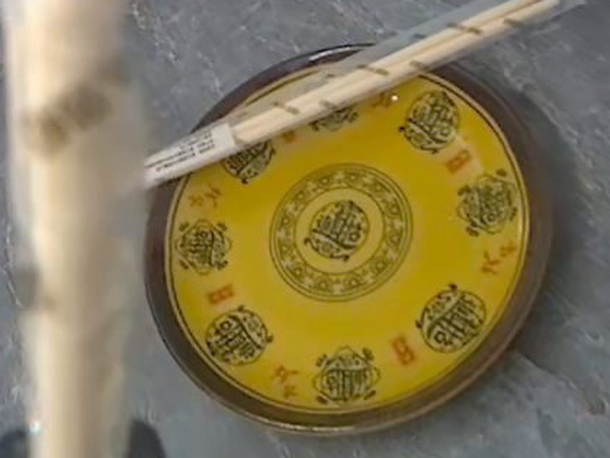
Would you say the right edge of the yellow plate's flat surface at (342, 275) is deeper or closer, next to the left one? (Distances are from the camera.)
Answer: closer
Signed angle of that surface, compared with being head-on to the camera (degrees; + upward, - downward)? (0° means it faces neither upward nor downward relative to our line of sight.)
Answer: 31
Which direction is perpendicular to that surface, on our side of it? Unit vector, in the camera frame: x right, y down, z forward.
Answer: x=-0.30, y=-0.53, z=-0.80
